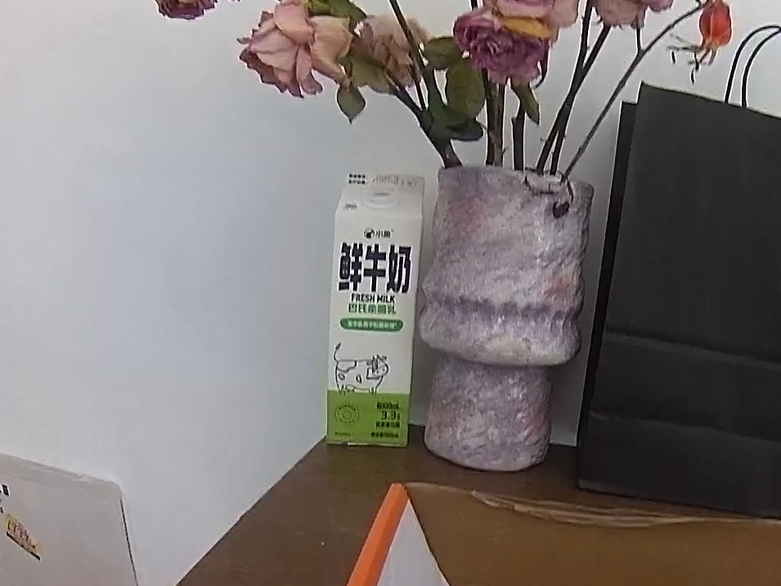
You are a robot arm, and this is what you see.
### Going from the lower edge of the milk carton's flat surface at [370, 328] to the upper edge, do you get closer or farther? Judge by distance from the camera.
closer

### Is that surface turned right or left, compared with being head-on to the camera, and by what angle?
3 degrees left

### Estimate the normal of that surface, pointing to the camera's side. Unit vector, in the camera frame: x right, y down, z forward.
[-0.03, 0.11, -0.99]

